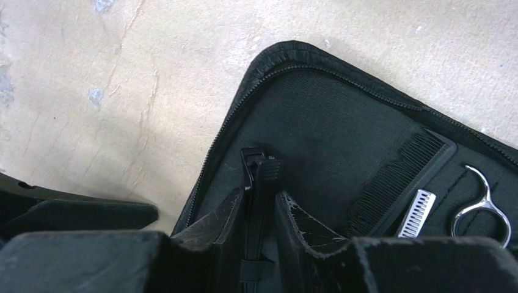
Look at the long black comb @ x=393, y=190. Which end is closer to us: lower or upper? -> upper
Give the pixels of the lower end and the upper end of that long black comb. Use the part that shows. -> x=347, y=241 and x=442, y=135
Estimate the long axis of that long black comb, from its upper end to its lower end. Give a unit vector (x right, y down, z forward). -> [-0.53, 0.80, 0.29]
